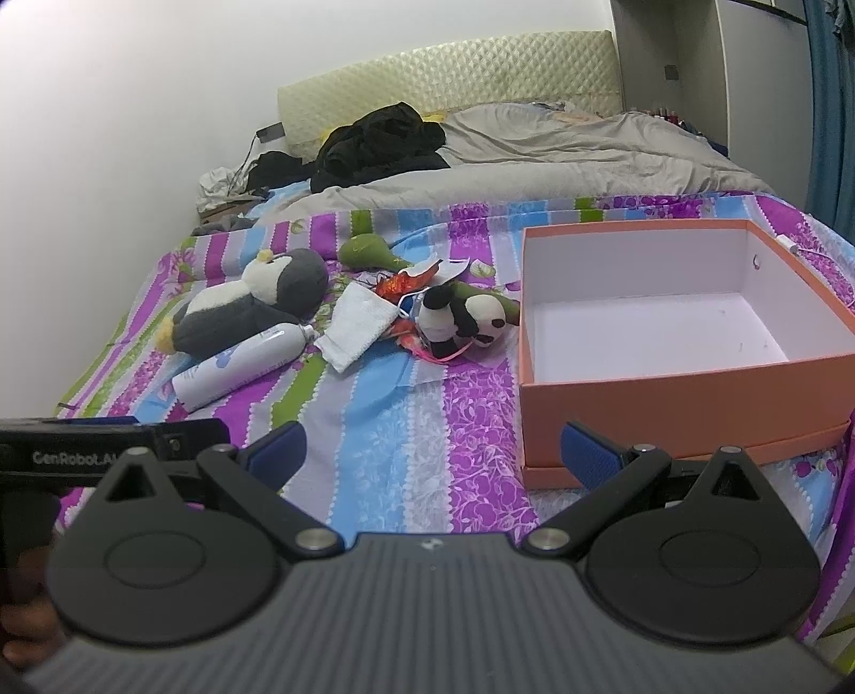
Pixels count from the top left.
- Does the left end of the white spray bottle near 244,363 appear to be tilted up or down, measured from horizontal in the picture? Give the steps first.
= Ends: left 176,399; right 314,328
Result: Down.
